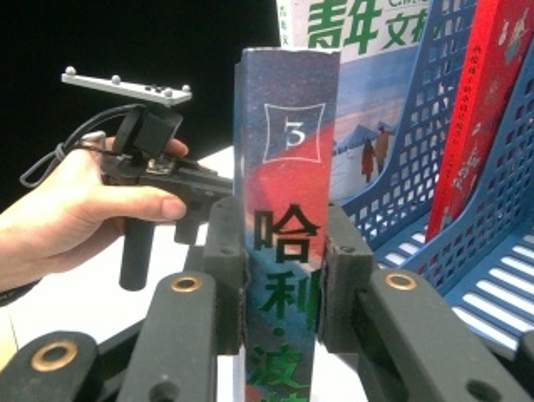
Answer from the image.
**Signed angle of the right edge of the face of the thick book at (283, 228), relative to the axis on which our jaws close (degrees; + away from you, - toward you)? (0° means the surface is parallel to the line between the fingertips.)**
-1

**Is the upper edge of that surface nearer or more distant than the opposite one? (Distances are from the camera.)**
Nearer.

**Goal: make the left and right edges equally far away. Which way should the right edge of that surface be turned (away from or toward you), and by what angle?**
Turn it 6 deg toward me.

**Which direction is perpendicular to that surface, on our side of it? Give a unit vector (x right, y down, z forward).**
[0.06, 0.27, -0.96]

